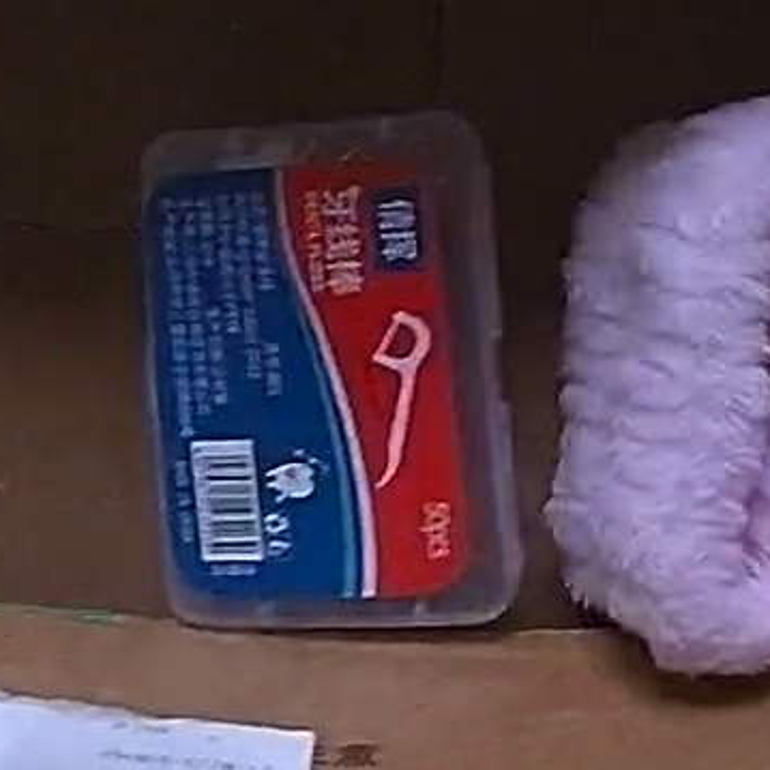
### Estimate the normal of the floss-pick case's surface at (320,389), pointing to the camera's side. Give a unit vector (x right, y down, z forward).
(-0.15, 0.10, -0.98)

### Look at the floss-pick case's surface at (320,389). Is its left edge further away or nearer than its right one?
Further away.

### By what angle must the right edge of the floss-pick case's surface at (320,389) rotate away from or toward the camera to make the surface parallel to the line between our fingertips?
Turn it 8° away from the camera.

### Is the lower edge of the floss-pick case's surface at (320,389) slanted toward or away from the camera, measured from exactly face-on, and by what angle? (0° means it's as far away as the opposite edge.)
6° away.

